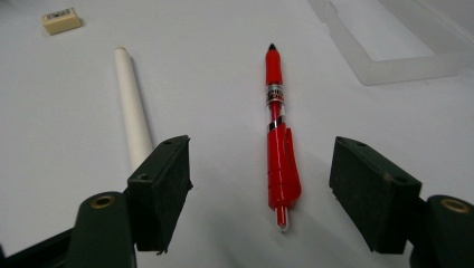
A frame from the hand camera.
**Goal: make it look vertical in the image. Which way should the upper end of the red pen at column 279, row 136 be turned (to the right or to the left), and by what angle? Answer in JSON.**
{"turn": "right", "degrees": 5}

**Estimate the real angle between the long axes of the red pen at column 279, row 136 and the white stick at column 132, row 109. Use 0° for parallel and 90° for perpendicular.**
25°

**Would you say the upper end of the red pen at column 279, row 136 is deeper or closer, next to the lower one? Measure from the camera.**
deeper

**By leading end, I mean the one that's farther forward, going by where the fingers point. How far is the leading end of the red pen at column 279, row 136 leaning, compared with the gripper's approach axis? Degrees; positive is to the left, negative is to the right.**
-3

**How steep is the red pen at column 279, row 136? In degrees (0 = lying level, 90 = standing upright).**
0°

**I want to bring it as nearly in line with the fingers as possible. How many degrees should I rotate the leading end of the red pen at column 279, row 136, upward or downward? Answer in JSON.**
{"turn": "down", "degrees": 33}

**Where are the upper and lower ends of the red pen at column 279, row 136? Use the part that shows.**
column 270, row 44 and column 287, row 229

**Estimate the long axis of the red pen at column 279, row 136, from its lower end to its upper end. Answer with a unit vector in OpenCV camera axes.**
(0.04, -0.78, 0.63)

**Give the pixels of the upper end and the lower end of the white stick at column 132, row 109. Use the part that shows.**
column 120, row 47 and column 144, row 167

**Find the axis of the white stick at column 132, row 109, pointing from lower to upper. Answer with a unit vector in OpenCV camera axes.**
(-0.39, -0.72, 0.58)

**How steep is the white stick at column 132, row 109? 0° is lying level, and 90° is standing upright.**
2°

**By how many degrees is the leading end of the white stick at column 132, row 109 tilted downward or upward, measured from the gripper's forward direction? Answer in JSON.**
{"direction": "up", "degrees": 33}

